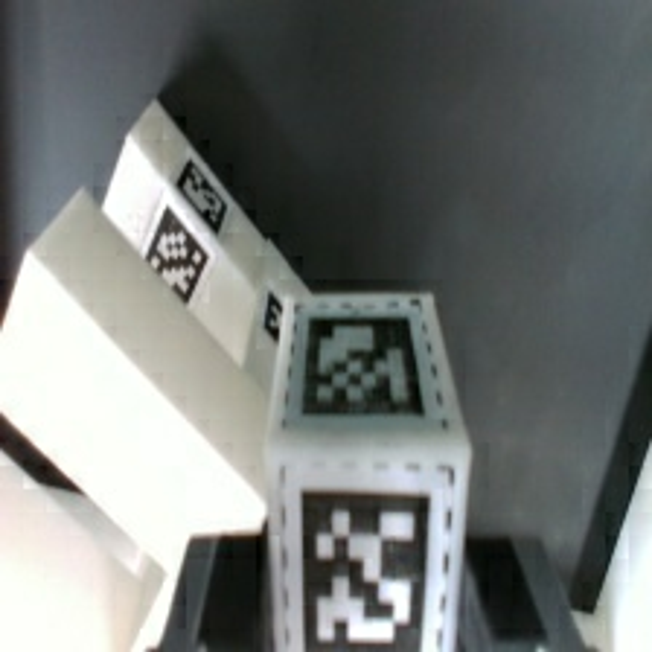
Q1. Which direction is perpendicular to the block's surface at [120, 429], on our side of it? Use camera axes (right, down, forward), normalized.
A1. x=0.03, y=0.41, z=-0.91

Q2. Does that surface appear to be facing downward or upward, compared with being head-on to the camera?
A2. downward

